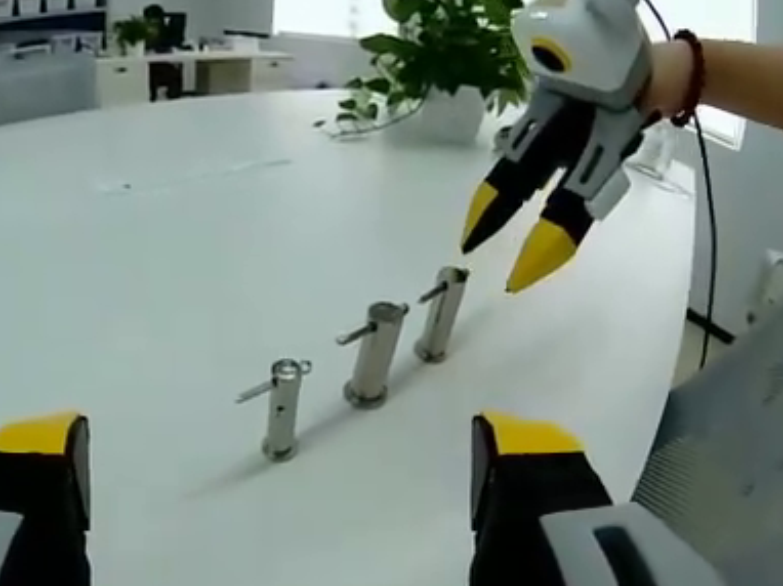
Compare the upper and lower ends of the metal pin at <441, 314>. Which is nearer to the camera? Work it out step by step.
Ends: lower <426, 362>; upper <454, 266>
Axis, upper to lower (right, down, forward): [-0.17, 0.83, 0.53]
Result: The upper end.
